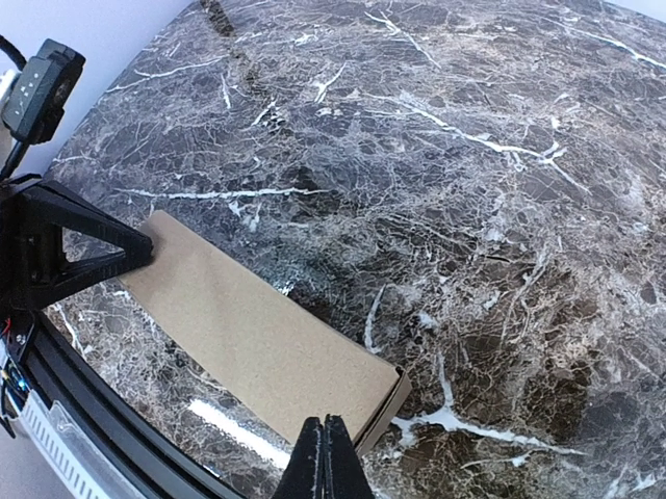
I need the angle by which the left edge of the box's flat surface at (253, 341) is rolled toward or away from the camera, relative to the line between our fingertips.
away by 13°

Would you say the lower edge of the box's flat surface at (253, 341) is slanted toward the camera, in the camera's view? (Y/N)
Y

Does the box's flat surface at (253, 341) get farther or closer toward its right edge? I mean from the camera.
closer

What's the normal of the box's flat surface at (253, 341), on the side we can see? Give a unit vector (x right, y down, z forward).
x=-0.21, y=-0.48, z=-0.85

